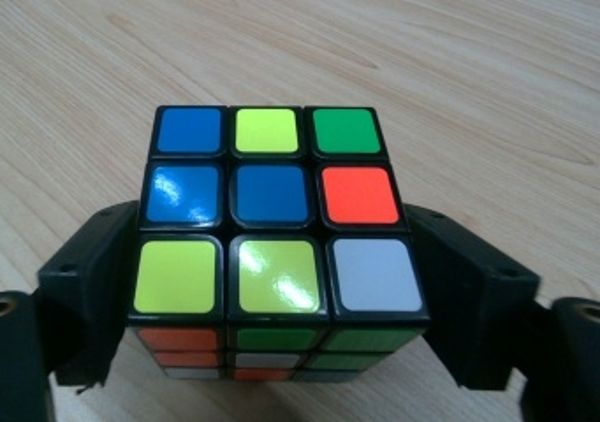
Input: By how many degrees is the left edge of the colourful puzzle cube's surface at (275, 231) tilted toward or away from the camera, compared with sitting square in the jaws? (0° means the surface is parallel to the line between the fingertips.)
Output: away by 2°
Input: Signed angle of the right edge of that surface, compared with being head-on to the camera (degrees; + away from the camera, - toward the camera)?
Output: 5
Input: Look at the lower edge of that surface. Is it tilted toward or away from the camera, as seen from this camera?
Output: toward
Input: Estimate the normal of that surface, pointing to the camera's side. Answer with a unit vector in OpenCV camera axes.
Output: [0.12, -0.59, -0.80]
